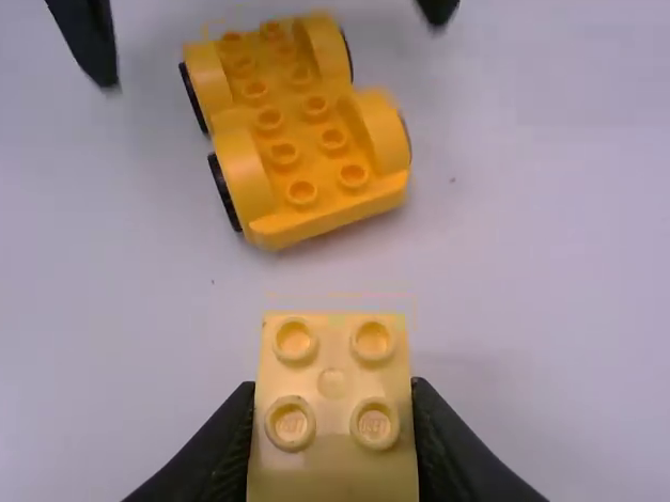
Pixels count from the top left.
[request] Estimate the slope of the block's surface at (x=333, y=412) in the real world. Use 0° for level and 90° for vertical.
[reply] 1 deg.
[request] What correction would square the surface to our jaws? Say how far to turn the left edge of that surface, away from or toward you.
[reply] 0 deg.
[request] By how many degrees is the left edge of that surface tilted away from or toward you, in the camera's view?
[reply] Away from me by 1 deg.
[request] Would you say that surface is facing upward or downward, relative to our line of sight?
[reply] Upward.
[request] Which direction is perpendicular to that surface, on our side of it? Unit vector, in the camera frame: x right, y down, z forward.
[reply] [-0.01, -0.50, -0.87]
